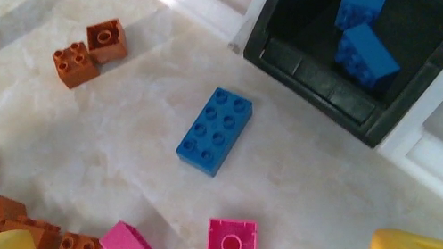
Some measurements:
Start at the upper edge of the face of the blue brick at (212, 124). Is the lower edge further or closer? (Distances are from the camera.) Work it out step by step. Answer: Normal (right, down, forward): [-0.07, -0.42, -0.91]
Result: closer
